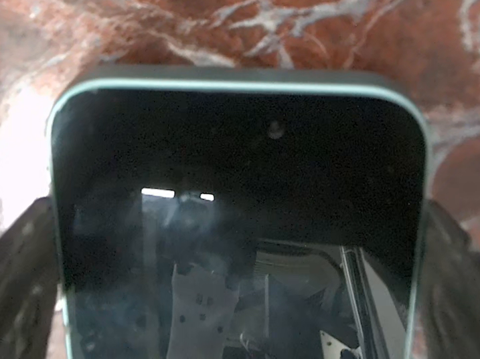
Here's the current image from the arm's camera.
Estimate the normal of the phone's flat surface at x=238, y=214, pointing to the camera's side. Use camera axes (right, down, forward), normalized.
(-0.03, 0.59, -0.80)

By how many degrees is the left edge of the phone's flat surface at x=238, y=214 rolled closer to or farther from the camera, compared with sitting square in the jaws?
3 degrees farther

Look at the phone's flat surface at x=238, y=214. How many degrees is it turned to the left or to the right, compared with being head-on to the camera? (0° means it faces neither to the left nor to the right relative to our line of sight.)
2 degrees left

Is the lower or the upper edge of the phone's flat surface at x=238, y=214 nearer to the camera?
upper

